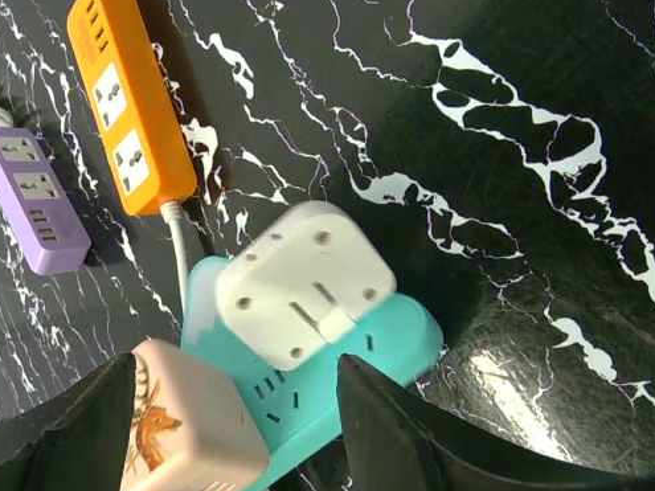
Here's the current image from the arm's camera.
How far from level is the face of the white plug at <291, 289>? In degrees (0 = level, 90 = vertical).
51°.
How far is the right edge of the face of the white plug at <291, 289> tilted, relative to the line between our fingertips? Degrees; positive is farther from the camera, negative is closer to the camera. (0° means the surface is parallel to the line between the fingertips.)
3
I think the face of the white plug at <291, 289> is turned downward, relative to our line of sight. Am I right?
Yes.
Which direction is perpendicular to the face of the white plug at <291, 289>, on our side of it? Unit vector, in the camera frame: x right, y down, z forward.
x=0.20, y=0.42, z=-0.89
